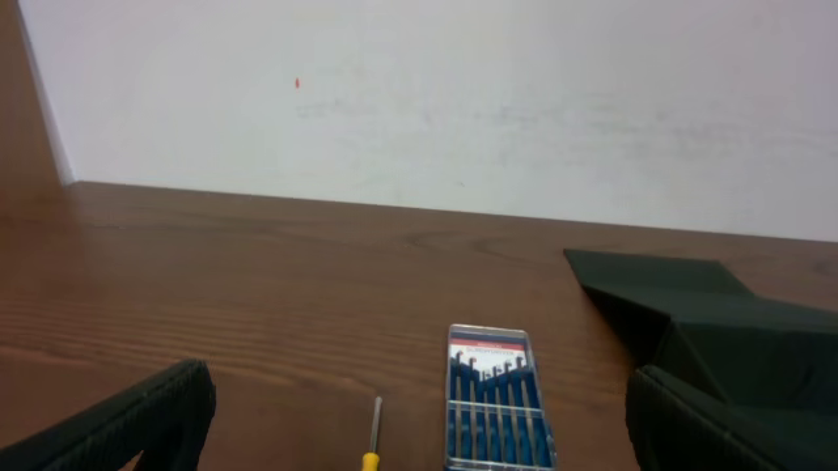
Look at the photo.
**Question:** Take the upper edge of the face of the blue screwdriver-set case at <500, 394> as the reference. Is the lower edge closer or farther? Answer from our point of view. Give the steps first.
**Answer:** Normal (right, down, forward): (0.06, -0.92, -0.38)
Result: Closer

